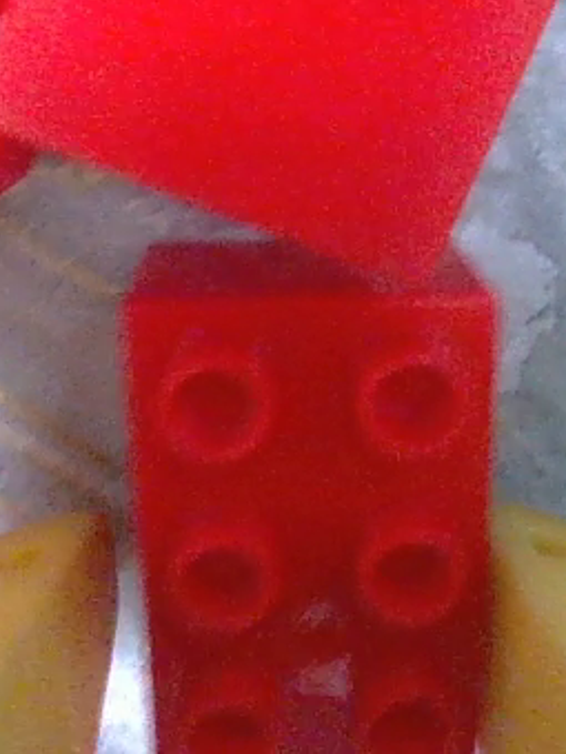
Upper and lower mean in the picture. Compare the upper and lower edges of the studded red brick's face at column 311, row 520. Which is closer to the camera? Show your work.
Normal (right, down, forward): [-0.02, 0.37, -0.93]
Result: upper

